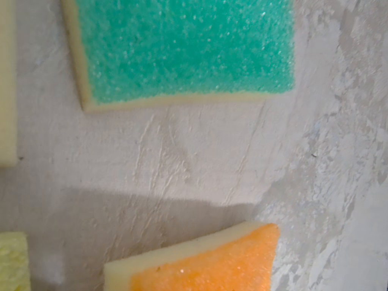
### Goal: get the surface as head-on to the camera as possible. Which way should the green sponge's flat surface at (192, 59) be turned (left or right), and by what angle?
Turn it left by 40°

